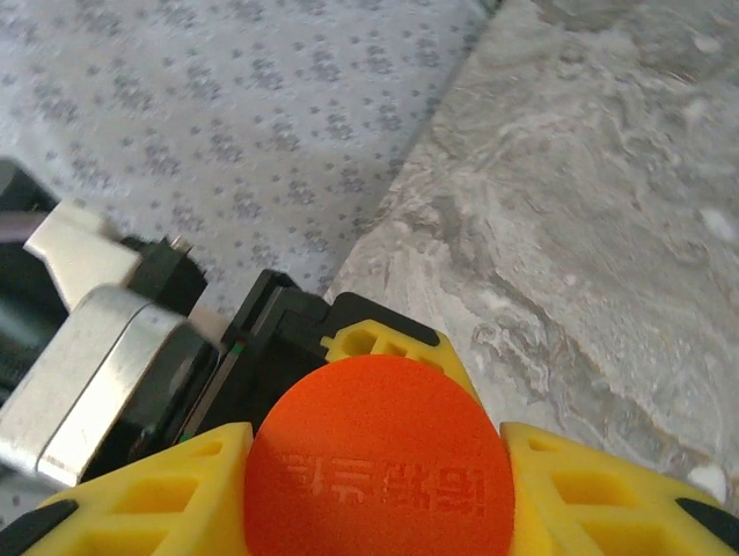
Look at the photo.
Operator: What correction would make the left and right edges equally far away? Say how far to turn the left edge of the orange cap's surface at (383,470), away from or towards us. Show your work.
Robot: Normal (right, down, forward): (-0.05, -0.46, -0.88)
Result: turn it towards us by 1 degree
